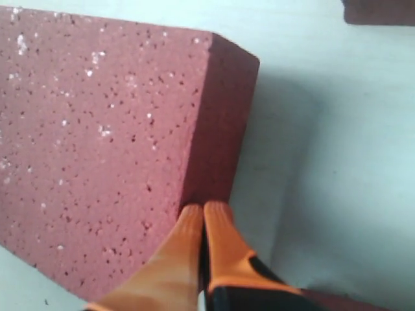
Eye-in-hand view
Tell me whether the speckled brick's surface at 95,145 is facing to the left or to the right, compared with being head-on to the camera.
to the left
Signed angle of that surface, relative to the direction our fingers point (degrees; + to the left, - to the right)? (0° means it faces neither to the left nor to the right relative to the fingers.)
29
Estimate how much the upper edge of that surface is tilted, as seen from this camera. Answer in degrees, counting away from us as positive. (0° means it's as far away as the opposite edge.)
0
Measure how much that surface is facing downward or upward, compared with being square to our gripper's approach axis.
upward by 20 degrees
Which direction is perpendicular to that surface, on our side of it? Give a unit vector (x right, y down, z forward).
(-0.44, 0.03, -0.90)
